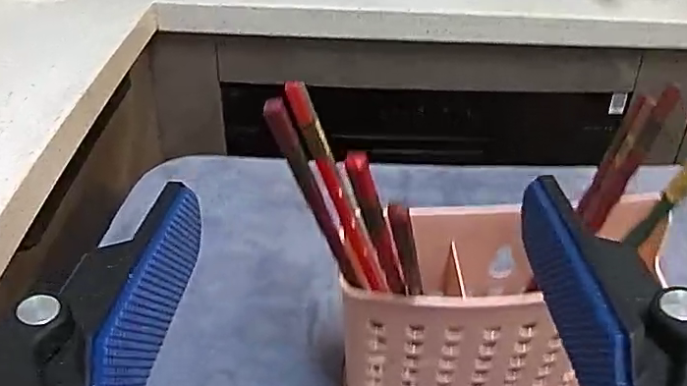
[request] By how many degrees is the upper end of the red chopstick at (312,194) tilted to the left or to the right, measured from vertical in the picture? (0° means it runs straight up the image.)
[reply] 25° to the left.
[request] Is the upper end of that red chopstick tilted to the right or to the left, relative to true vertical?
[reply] To the left.
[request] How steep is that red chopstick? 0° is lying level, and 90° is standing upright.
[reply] 72°.
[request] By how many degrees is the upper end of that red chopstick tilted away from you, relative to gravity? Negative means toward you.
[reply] 2
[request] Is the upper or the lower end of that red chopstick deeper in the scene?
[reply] The lower end.
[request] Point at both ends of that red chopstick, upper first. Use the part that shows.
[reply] (269,99) and (357,287)
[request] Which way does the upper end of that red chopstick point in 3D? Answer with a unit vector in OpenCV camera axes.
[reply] x=-0.31, y=-0.73, z=-0.62
